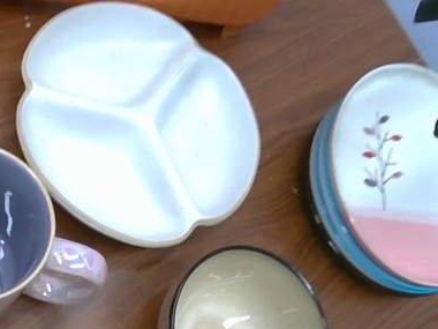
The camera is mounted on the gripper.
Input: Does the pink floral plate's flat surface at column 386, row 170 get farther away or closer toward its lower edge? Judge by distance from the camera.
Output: Closer
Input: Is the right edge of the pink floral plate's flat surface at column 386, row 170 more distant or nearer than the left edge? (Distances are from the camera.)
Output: More distant
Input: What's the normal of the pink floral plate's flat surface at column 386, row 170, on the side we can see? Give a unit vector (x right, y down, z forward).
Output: [0.51, -0.35, -0.79]
